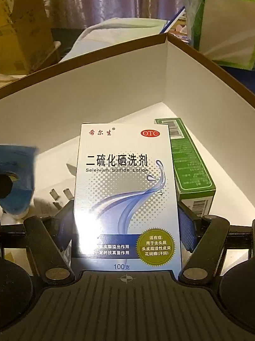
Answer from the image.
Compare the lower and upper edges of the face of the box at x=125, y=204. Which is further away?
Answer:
The upper edge.
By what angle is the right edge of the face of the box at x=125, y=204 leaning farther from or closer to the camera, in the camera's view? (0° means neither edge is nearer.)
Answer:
0°.
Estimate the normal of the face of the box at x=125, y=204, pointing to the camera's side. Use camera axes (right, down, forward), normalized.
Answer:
[0.00, -0.42, -0.91]
